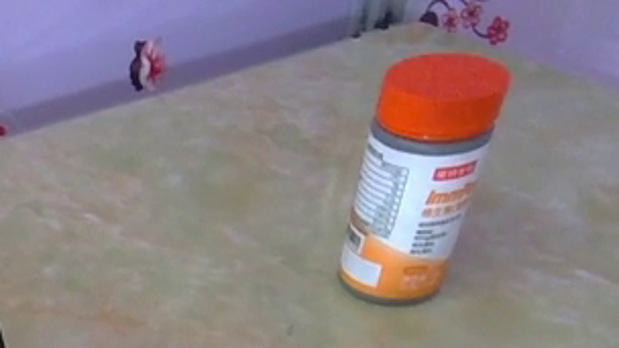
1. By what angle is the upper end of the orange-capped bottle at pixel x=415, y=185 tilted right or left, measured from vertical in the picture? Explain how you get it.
Ends: upper x=456, y=53; lower x=380, y=302
Result: Right by 17°
